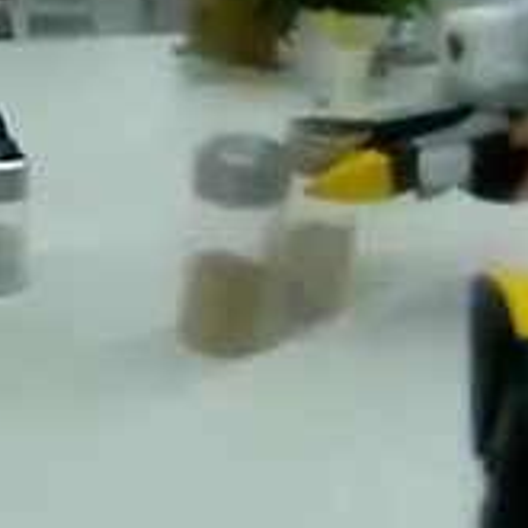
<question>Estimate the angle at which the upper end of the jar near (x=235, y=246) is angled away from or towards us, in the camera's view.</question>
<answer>Towards us by 28°</answer>
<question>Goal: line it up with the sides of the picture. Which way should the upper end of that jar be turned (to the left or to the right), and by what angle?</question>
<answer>Turn it to the left by 4°</answer>
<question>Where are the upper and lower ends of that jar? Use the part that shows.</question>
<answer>(x=241, y=134) and (x=227, y=357)</answer>
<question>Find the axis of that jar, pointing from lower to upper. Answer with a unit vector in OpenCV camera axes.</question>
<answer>(0.06, -0.87, -0.48)</answer>
